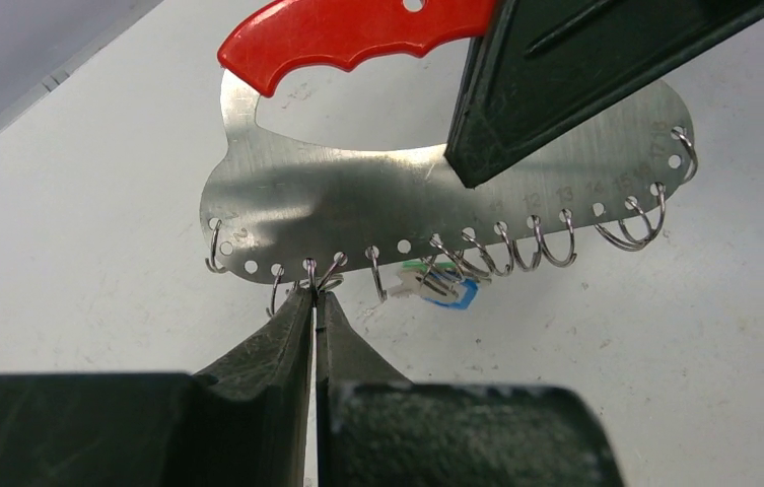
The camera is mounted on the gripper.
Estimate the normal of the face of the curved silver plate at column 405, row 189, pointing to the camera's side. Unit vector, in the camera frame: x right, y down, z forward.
x=0.11, y=0.12, z=-0.99
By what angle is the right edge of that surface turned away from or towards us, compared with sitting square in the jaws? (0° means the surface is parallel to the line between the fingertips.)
Away by 1 degree.
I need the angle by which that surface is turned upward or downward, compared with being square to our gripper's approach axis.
Up by 43 degrees.
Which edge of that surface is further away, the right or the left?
Right.
